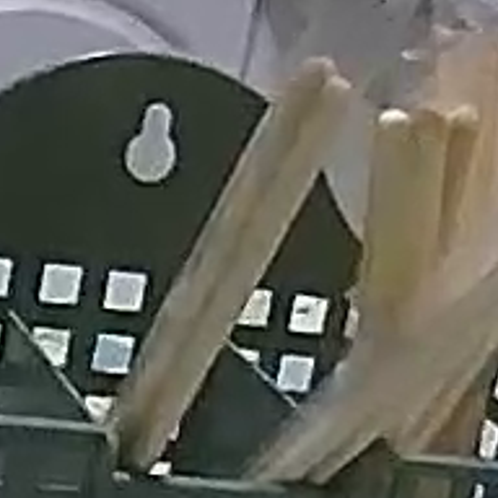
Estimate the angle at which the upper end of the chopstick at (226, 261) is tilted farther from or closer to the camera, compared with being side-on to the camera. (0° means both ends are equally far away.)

Closer by 34 degrees.

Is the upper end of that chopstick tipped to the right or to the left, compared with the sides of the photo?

Right.

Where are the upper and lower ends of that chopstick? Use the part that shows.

(328, 60) and (122, 462)

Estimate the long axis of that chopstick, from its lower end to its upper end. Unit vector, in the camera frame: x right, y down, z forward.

[0.39, -0.75, -0.53]

